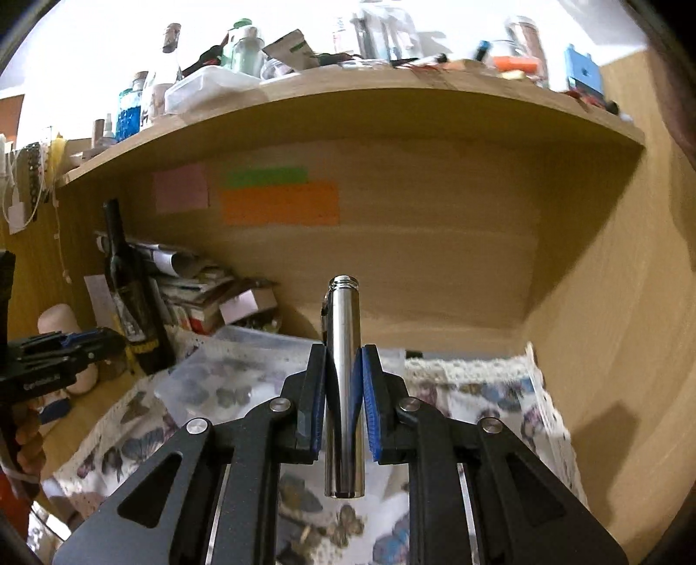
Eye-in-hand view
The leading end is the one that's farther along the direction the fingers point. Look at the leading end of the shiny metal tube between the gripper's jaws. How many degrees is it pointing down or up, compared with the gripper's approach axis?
39° up.
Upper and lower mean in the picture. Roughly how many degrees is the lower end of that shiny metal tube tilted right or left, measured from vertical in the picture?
1° right.
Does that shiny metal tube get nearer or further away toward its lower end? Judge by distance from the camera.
Nearer.
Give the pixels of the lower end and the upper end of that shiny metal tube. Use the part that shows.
(345,498) and (340,275)
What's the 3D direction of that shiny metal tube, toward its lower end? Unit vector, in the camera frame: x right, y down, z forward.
x=0.03, y=0.79, z=-0.61
